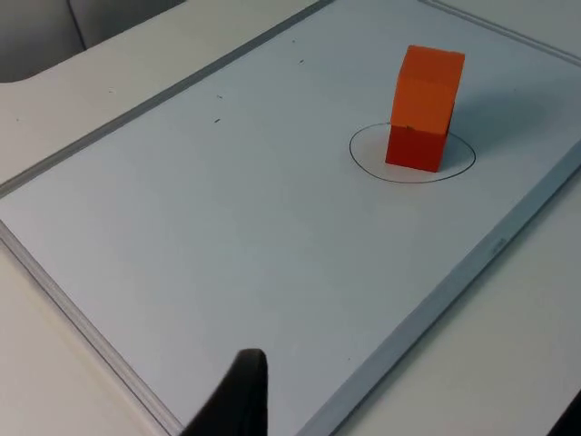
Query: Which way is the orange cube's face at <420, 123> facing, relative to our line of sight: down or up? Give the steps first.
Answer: Normal (right, down, forward): [-0.32, 0.73, -0.61]
Result: down
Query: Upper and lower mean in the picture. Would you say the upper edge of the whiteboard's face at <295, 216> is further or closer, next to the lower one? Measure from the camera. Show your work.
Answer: Normal (right, down, forward): [-0.06, -0.65, -0.76]
Result: further
